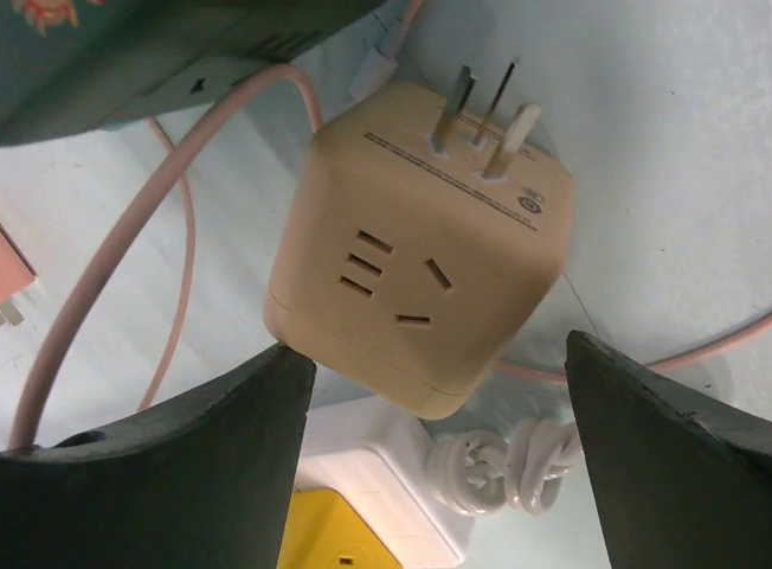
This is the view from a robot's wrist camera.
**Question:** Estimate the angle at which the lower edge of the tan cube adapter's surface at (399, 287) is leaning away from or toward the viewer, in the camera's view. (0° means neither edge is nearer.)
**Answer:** 30 deg away.

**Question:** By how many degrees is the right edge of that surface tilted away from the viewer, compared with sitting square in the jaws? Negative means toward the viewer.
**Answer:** -12

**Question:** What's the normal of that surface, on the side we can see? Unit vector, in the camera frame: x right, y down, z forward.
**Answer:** [-0.30, 0.47, -0.83]

